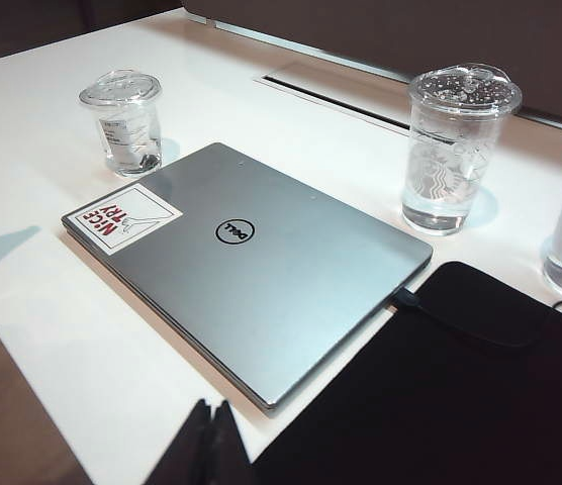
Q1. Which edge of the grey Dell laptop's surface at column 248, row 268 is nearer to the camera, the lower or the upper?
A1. lower

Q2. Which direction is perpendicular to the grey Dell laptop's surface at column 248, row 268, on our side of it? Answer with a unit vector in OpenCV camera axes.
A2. [-0.01, -0.74, -0.67]

